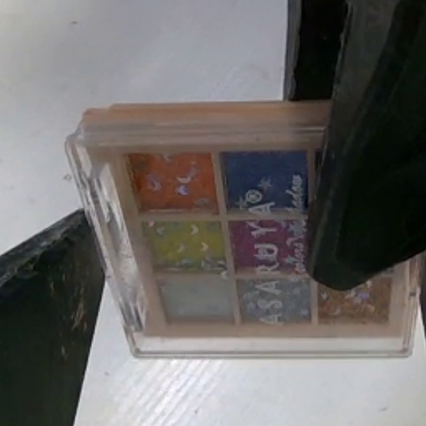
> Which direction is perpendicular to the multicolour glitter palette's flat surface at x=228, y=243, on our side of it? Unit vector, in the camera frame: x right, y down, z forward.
(-0.09, 0.61, -0.79)
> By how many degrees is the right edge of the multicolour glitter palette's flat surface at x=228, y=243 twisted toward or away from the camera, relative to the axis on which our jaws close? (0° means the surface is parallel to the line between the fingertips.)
0°.
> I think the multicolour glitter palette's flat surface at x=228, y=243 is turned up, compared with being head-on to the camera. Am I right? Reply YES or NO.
NO
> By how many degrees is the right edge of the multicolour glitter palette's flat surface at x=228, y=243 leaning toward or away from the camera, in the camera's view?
6° toward the camera.
